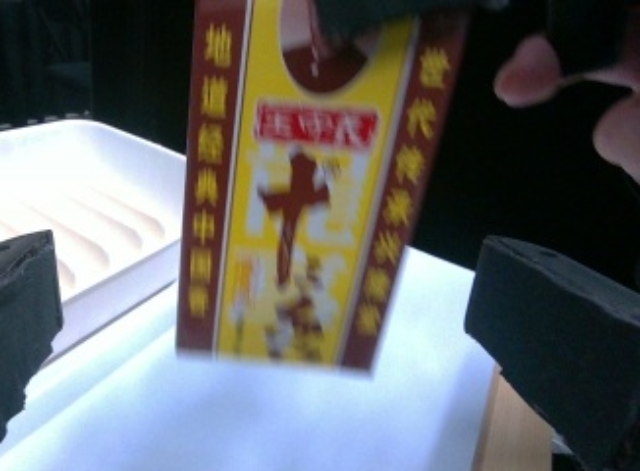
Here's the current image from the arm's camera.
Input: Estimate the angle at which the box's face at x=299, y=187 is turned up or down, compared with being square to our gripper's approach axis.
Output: 5° down.
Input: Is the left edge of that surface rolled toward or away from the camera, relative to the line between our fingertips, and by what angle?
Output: 9° away.
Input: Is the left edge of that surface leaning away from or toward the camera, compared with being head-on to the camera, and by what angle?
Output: 1° toward.
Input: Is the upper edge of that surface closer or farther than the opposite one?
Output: Closer.
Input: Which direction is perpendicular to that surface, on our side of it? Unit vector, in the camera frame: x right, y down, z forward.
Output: [0.06, 0.37, -0.93]
